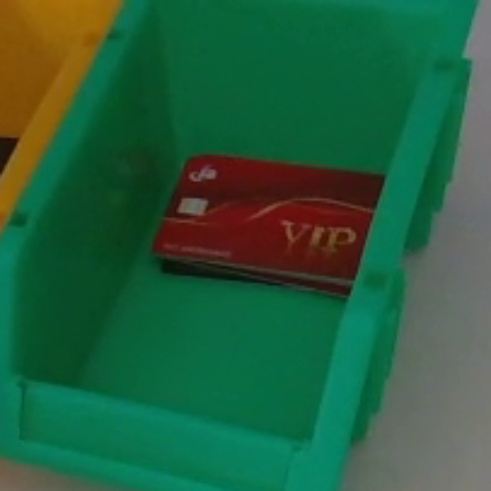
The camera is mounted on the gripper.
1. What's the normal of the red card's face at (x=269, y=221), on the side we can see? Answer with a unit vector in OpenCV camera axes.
(-0.11, -0.60, -0.79)
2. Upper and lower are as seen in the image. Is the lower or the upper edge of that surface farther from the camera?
upper
